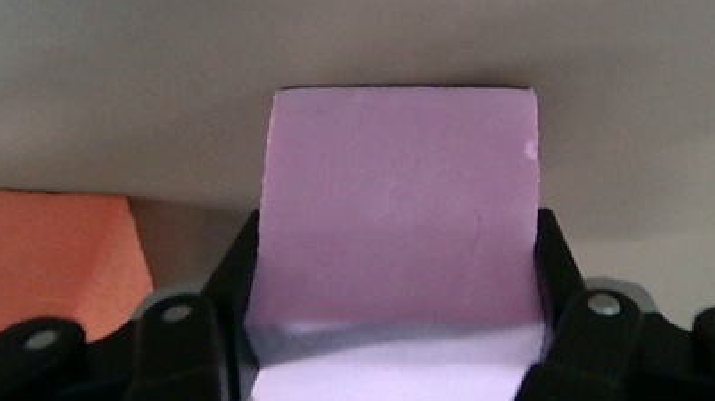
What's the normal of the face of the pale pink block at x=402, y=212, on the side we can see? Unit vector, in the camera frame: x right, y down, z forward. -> [-0.10, -0.35, -0.93]
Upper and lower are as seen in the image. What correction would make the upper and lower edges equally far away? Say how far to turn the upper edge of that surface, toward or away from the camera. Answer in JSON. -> {"turn": "toward", "degrees": 19}
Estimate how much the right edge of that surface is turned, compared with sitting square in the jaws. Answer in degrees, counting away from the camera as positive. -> 1
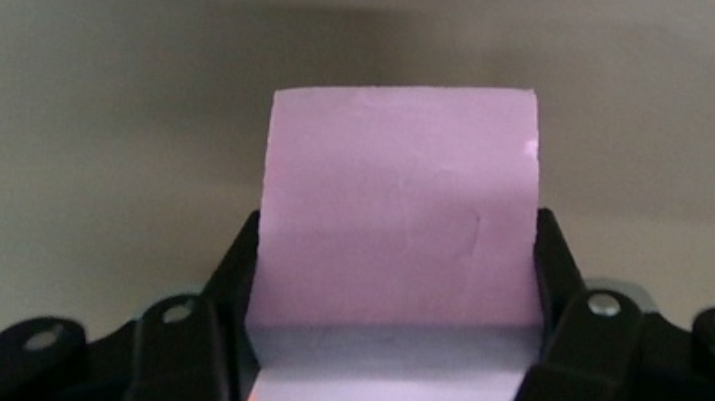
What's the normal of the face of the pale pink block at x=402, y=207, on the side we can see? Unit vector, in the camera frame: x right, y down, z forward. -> [-0.13, -0.24, -0.96]
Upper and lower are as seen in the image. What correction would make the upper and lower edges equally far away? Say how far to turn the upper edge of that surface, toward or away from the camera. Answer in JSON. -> {"turn": "toward", "degrees": 13}
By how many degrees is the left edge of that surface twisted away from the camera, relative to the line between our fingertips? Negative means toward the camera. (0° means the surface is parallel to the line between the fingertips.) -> 1
